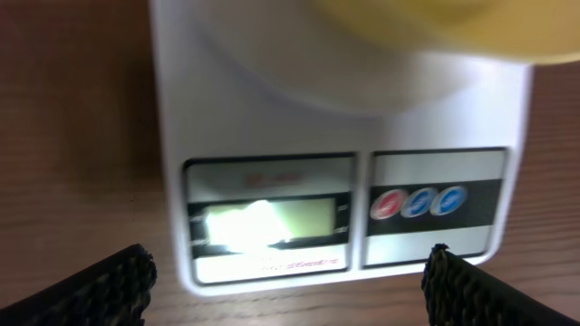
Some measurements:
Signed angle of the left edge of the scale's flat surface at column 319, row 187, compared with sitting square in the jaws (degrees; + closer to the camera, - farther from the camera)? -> 10
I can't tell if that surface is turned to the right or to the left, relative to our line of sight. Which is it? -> right
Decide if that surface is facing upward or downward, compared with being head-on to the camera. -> down
